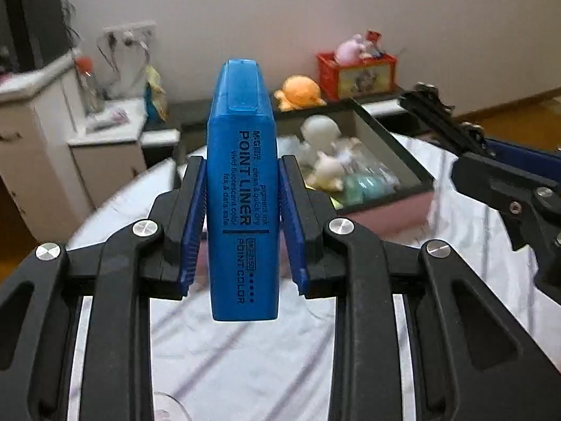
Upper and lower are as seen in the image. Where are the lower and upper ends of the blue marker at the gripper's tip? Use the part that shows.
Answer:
column 243, row 321 and column 245, row 60
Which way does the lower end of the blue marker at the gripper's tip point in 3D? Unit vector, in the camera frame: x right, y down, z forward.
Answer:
(0.03, 0.99, -0.13)
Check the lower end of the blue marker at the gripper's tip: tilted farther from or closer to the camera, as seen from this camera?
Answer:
Closer to the camera
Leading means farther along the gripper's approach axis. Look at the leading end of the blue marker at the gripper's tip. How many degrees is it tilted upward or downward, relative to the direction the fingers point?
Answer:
45 degrees upward
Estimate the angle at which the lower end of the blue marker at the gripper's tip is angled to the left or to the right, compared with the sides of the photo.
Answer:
0 degrees
